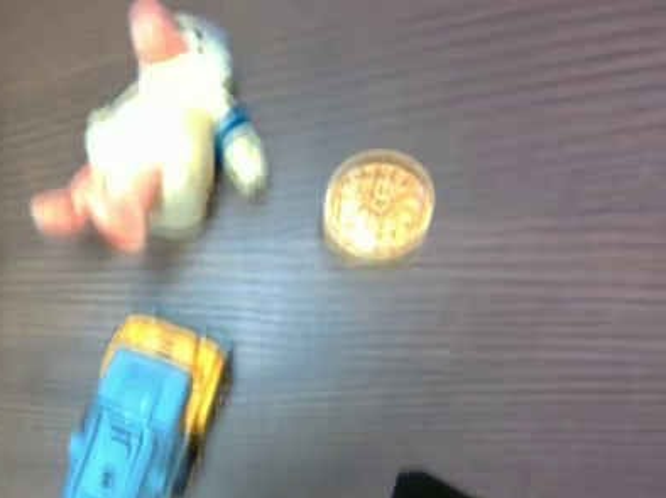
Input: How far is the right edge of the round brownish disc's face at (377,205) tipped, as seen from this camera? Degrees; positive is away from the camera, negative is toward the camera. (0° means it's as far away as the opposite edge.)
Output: 7
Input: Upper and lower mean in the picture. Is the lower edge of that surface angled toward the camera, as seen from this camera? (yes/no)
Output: yes
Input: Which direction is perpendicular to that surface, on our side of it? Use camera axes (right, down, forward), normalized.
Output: [0.05, -0.23, -0.97]
